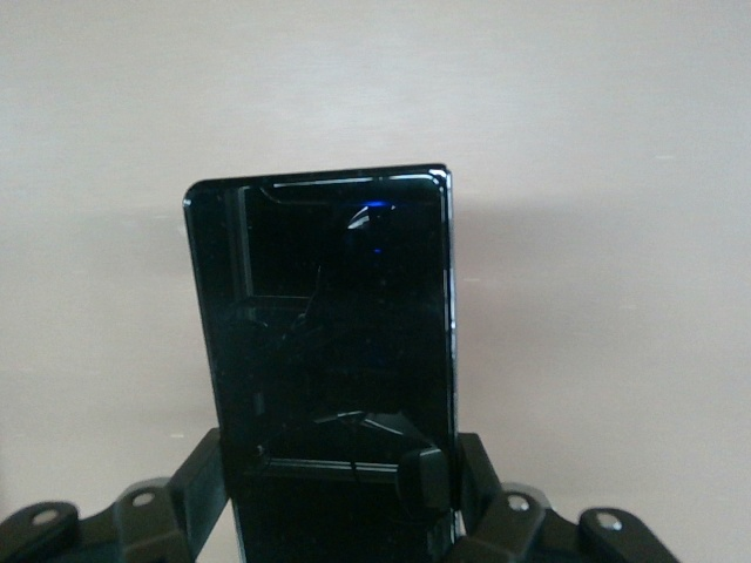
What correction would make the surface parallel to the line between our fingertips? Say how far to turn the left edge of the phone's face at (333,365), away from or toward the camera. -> Turn it toward the camera by 4 degrees.
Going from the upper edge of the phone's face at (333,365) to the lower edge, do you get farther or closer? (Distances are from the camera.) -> Farther.
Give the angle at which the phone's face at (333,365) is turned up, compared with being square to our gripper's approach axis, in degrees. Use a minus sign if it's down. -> -7
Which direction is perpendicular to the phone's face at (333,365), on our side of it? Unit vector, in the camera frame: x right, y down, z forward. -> x=-0.06, y=0.22, z=-0.97
